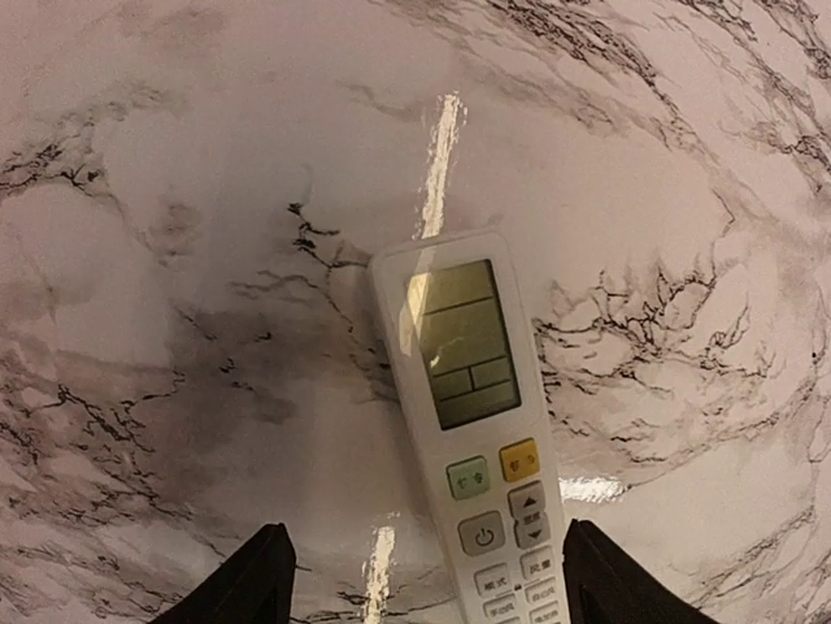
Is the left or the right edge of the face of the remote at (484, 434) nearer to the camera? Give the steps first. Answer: Normal (right, down, forward): x=0.15, y=-0.02, z=-0.99
Result: Left.
